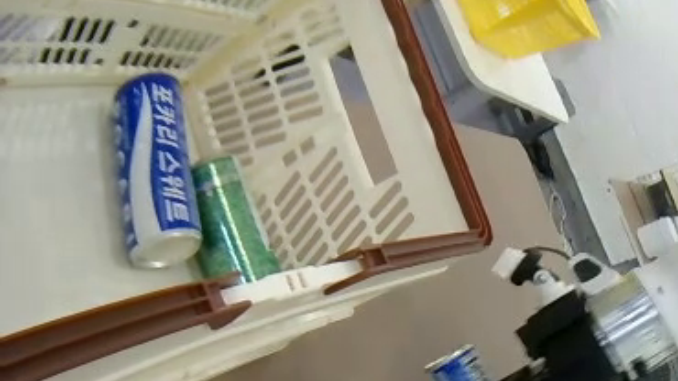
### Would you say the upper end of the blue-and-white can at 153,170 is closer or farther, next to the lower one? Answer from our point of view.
farther

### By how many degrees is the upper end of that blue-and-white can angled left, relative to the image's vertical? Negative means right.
4

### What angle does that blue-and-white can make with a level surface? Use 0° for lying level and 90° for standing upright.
4°

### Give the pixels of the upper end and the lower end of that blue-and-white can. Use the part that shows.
148,73 and 163,267

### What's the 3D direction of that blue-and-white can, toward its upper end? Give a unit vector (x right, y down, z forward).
(-0.19, -0.91, 0.37)

